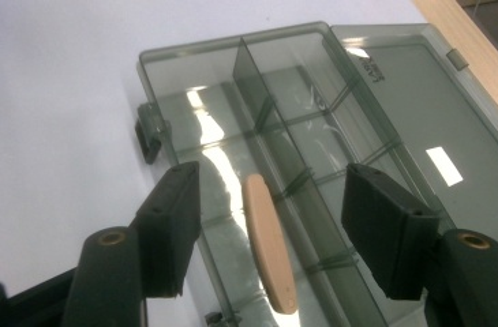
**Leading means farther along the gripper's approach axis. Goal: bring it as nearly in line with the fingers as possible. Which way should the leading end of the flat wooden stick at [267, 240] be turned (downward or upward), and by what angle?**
turn it 51 degrees down

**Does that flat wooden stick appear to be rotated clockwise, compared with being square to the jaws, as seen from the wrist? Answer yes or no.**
no

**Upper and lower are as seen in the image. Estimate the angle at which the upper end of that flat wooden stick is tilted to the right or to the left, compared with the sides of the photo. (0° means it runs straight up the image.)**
15 degrees left

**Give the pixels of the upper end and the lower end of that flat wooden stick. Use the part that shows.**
[249, 173] and [287, 315]

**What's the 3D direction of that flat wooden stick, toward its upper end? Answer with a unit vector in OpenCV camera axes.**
(-0.24, -0.91, 0.34)

